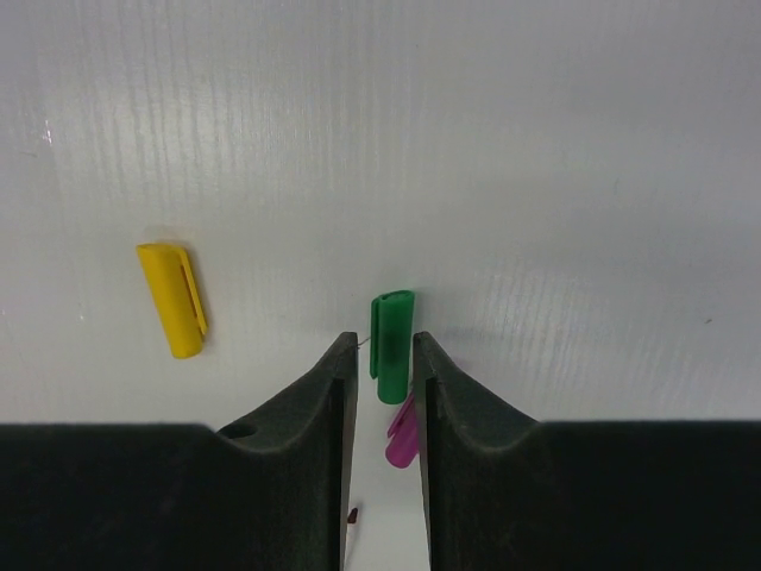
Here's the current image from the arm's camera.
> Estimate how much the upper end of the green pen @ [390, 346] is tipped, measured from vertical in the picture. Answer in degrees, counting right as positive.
0
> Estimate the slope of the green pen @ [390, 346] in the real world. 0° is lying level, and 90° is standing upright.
0°.
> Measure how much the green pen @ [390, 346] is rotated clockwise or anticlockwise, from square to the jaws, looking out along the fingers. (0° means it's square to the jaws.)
0°.
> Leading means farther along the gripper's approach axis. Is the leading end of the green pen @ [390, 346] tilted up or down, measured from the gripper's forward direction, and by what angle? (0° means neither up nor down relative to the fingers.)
Up by 60°.
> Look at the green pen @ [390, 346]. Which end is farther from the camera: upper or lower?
Lower.
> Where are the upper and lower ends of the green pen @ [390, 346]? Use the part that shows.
[390, 290] and [390, 403]
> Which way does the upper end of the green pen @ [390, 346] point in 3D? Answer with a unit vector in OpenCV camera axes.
x=-0.01, y=-0.94, z=-0.35
